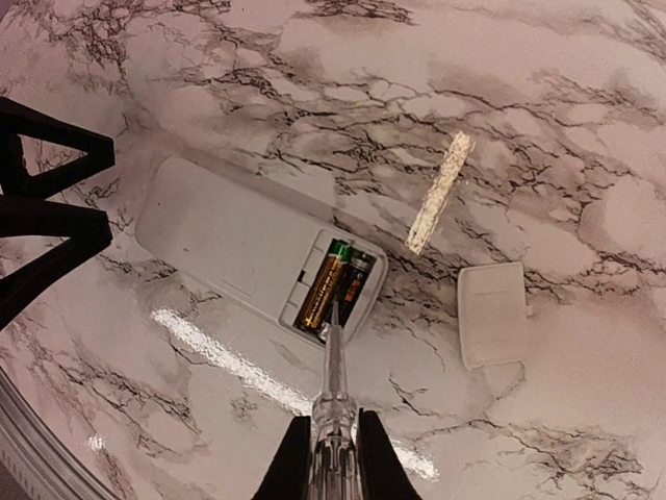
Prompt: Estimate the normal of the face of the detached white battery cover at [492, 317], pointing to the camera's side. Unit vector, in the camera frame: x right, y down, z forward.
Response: x=-0.12, y=-0.06, z=-0.99

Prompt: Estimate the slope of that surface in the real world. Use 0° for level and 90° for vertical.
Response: 3°.

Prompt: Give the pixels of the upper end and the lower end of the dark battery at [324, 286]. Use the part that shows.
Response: [344, 242] and [304, 331]

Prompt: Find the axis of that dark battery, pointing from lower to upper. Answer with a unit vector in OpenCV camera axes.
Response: x=0.40, y=-0.91, z=-0.03

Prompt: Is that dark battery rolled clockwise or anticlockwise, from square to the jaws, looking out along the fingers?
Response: Clockwise.

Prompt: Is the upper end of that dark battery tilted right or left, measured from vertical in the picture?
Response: Right.

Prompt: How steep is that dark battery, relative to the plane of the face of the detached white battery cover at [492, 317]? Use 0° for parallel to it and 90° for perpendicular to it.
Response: 2°.

